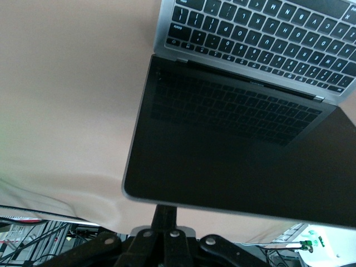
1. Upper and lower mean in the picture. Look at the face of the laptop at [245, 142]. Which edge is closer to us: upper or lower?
Lower.
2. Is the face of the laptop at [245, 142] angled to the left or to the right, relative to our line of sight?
Right.
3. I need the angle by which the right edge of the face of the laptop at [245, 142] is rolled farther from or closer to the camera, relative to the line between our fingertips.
Farther by 16 deg.
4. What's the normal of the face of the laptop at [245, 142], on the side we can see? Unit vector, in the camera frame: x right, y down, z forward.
[0.25, -0.70, -0.67]
